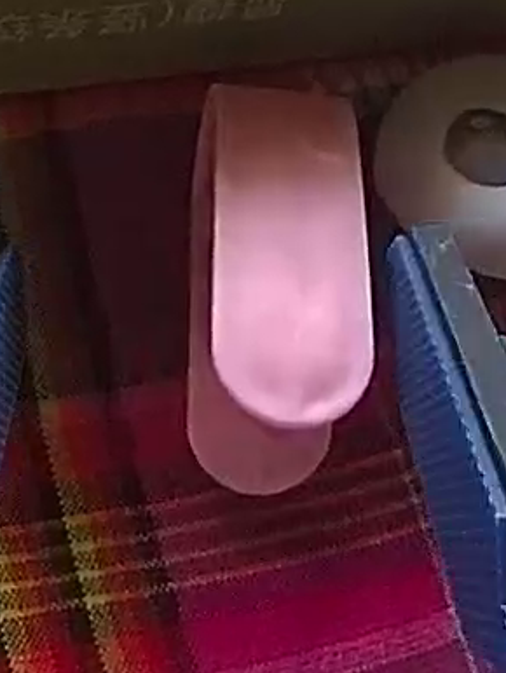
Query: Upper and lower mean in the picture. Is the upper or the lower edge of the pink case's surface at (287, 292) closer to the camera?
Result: the lower edge
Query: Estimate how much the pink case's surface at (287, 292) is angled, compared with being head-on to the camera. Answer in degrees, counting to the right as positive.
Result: 16
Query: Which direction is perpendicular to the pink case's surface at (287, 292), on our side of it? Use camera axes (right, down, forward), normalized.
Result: [0.22, -0.38, -0.90]
